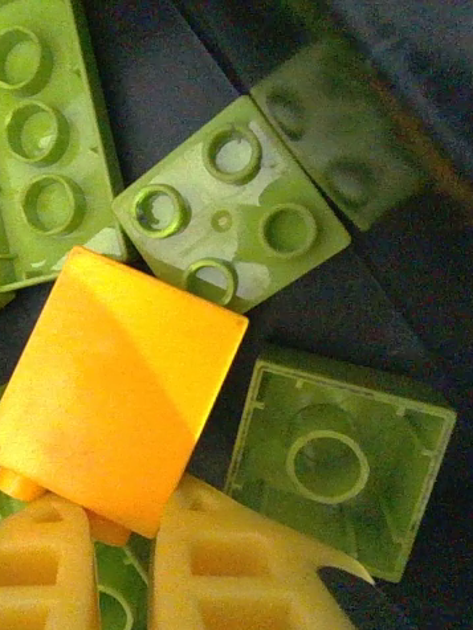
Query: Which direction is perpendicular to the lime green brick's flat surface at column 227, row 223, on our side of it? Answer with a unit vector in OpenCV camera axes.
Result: (-0.12, 0.12, -0.99)
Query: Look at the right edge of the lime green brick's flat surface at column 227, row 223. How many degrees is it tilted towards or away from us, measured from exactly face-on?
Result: 8° towards
